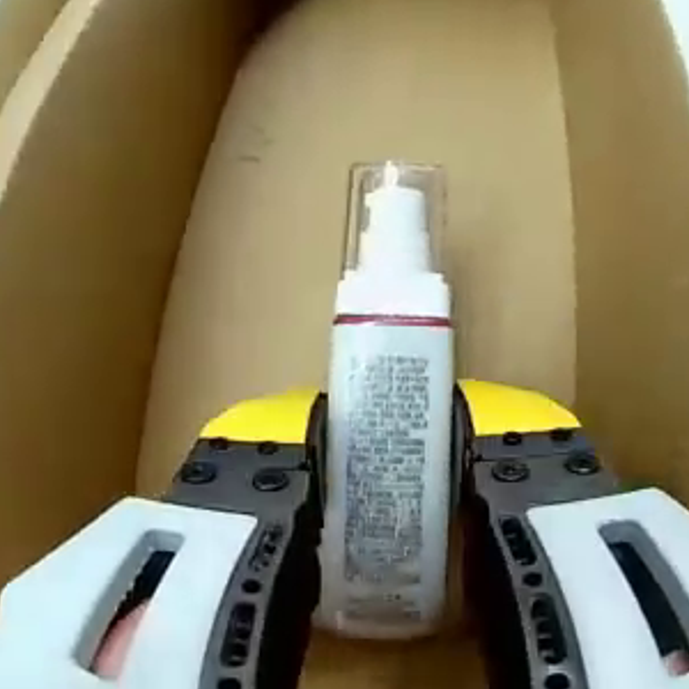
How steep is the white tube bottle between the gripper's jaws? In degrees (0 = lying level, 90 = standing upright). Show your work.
Ends: upper 391,164; lower 388,638
Axis, lower to upper (right, down, forward): x=0.04, y=-0.98, z=0.19
Up: x=-0.12, y=-0.14, z=-0.98
Result: 3°

